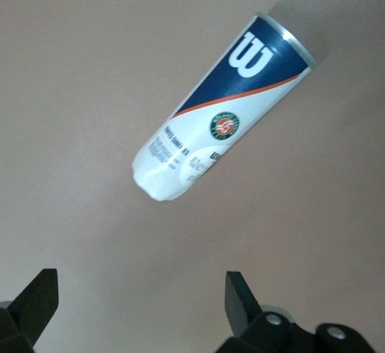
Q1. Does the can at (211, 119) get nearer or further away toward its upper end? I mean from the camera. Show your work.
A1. Ends: upper (291, 34); lower (144, 191)
Axis, lower to upper (right, down, forward): [0.67, -0.66, -0.34]
Result: Nearer

